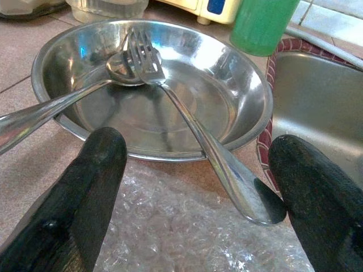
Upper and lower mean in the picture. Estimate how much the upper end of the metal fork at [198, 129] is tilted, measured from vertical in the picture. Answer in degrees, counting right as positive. -38
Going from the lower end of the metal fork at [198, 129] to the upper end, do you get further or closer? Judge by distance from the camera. further
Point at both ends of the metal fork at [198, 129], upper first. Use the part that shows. [123, 34] and [274, 226]
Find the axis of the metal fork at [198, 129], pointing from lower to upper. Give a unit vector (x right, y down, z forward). [-0.39, -0.59, 0.71]
